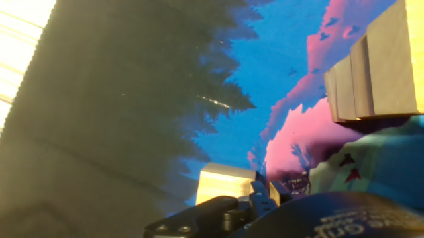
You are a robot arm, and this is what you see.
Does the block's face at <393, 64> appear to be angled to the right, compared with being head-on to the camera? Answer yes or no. no
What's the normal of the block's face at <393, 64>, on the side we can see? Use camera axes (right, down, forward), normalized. [-0.98, 0.09, 0.20]
